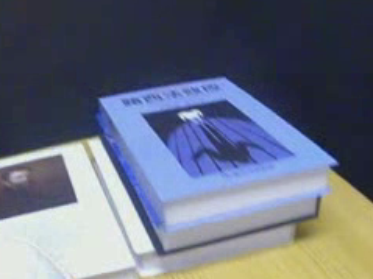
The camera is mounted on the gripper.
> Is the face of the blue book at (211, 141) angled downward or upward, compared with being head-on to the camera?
Up.
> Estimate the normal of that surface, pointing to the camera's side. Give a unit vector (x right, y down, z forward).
[-0.07, -0.89, -0.46]
